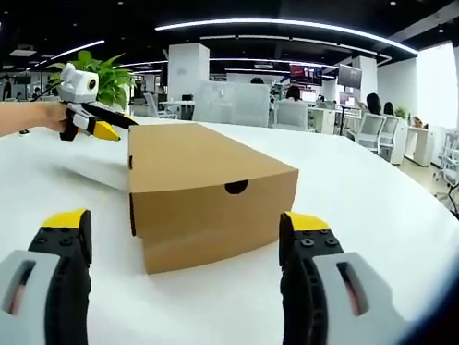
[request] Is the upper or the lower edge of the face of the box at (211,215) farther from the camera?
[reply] Lower
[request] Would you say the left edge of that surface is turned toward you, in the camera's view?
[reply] Yes
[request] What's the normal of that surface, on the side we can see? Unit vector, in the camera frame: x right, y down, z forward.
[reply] (0.47, 0.40, -0.79)
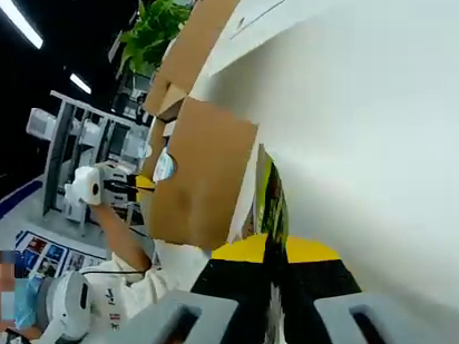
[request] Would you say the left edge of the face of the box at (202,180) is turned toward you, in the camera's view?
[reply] Yes
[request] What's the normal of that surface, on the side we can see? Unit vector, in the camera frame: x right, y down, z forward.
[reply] (0.41, 0.11, -0.91)
